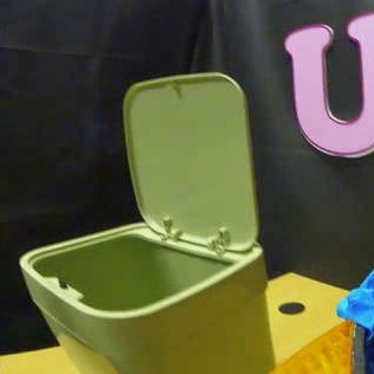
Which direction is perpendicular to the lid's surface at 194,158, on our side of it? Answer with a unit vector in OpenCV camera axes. [-0.73, 0.26, -0.63]
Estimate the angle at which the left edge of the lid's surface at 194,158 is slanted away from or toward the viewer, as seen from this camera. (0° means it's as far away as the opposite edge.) Away by 47 deg.
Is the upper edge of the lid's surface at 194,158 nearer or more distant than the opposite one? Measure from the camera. Nearer.
